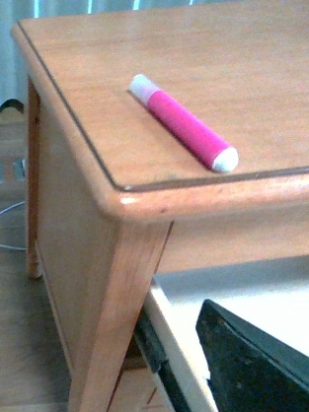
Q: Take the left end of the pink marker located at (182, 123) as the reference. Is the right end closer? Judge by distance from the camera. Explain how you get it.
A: Ends: right (234, 168); left (131, 80)
Axis, left to right (right, down, forward): (0.41, 0.58, -0.70)
Result: Yes
